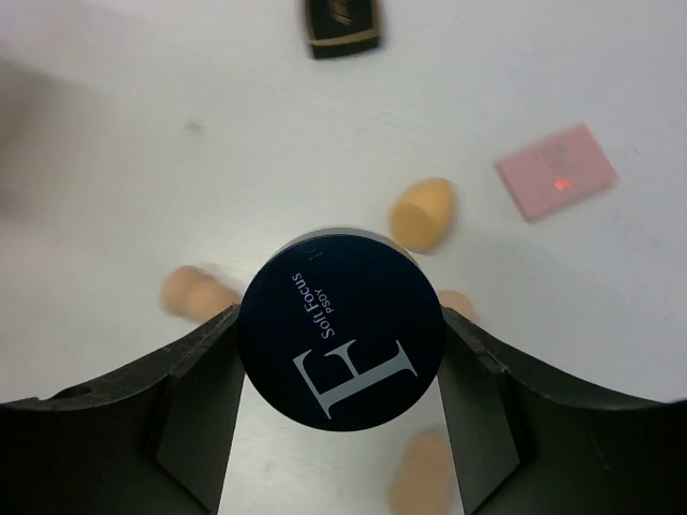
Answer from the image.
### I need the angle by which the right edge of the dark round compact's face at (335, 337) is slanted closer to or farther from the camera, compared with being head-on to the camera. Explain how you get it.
Normal (right, down, forward): x=-0.03, y=0.16, z=-0.99
Result: closer by 3°

